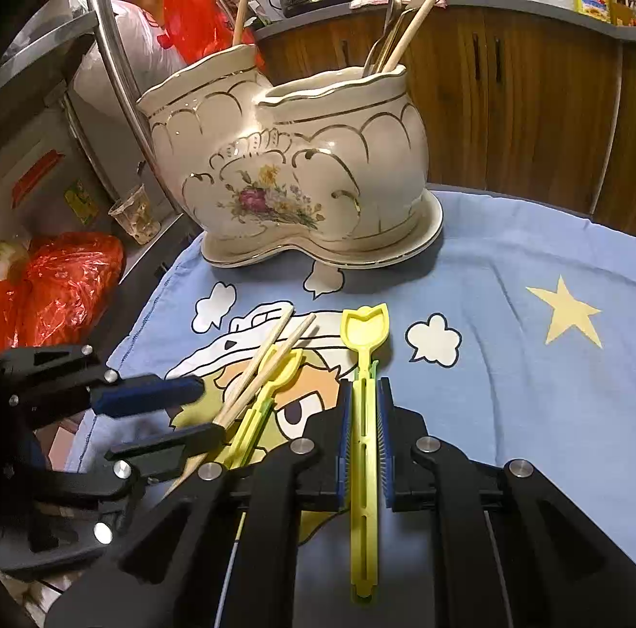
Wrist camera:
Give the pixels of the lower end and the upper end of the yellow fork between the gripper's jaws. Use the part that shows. (364, 601) and (363, 304)
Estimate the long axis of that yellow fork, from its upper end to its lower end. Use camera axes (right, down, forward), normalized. (-0.10, 0.76, -0.64)
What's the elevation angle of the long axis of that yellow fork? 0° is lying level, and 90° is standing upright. 4 deg
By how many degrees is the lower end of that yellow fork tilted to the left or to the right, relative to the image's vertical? 0 deg
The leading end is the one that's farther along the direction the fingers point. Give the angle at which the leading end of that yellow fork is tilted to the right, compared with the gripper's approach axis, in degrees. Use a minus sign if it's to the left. 0
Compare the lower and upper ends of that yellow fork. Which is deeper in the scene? the upper end
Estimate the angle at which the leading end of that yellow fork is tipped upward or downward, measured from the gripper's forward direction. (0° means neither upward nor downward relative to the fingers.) 35 deg upward
